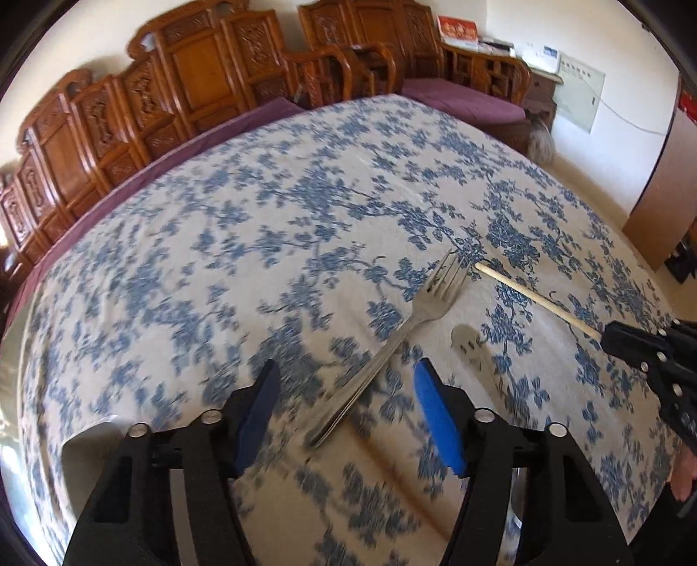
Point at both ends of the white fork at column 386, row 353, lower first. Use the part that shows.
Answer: column 301, row 442 and column 463, row 258
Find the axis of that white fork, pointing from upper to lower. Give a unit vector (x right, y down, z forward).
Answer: (-0.68, 0.64, -0.37)
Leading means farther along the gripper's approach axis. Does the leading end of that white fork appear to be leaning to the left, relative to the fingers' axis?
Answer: Nope.
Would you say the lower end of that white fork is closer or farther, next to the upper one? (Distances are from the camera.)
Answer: Closer.
